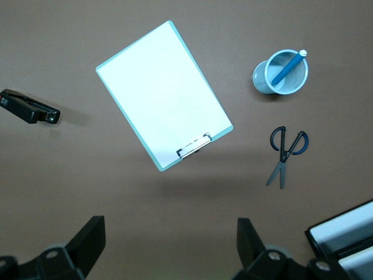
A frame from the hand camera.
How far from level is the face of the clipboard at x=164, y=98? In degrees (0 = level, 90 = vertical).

0 degrees.

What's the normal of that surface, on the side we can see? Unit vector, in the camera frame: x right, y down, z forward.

[-0.03, 0.12, -0.99]

